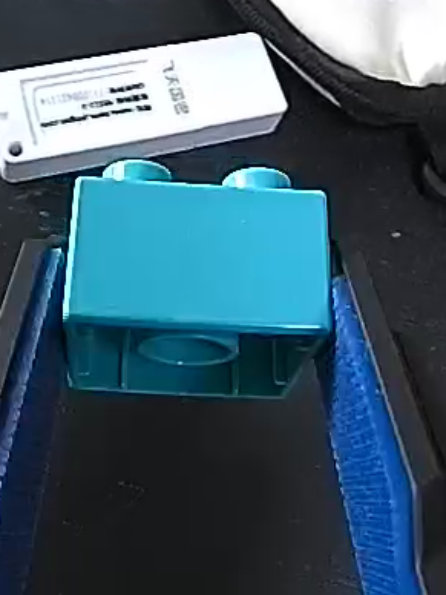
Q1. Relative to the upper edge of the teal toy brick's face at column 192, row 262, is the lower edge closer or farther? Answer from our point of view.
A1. Closer.

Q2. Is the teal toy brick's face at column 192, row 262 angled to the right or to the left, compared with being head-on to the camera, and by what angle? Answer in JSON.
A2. {"direction": "right", "degrees": 7}

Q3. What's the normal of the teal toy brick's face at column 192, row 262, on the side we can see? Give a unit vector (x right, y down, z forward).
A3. x=0.15, y=-0.27, z=-0.95

